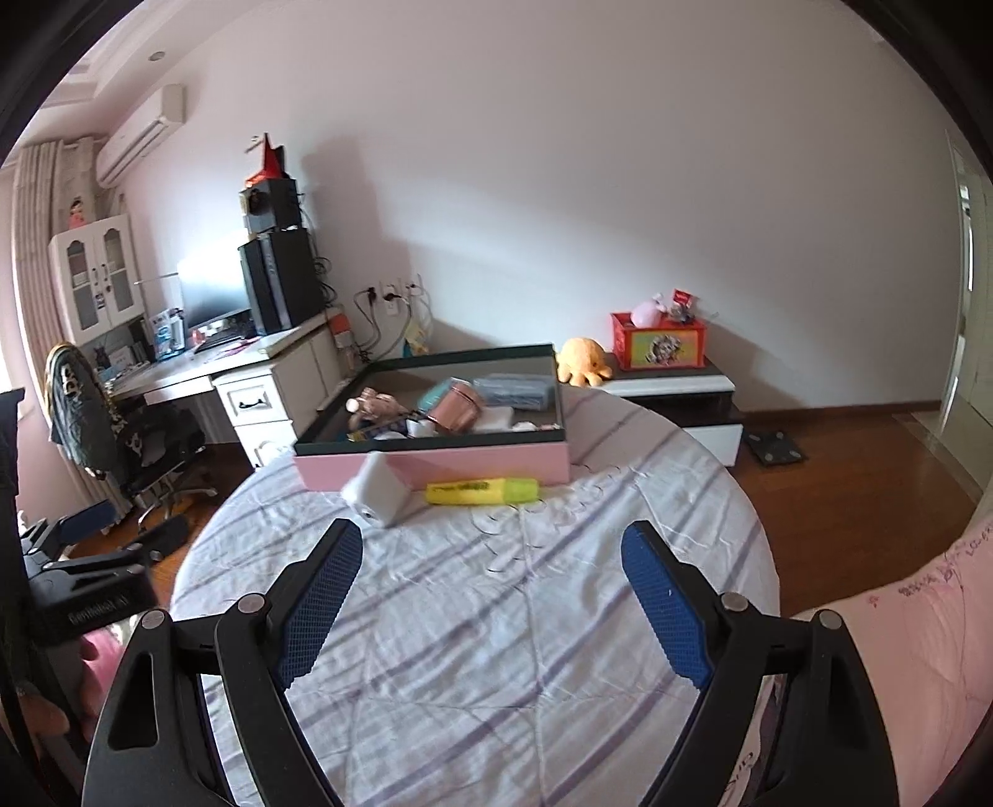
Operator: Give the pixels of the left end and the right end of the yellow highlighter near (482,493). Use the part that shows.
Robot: (424,495) and (540,490)
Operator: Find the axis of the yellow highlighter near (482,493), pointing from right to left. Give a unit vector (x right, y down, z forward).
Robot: x=-0.98, y=0.10, z=0.20
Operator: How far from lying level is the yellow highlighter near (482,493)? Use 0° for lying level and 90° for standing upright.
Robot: 3°
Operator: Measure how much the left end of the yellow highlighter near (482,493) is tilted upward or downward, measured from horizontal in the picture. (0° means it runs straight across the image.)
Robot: 3° down
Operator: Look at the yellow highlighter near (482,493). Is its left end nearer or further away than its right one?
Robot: Further away
